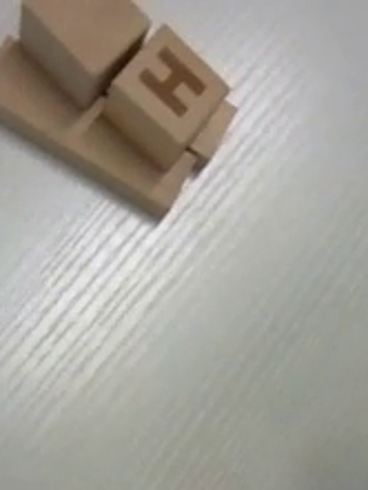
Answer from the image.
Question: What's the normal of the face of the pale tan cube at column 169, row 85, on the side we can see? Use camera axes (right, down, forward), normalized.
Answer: (0.22, -0.21, -0.95)

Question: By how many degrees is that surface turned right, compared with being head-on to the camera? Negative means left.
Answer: 14

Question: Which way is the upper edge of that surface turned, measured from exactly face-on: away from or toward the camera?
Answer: Away

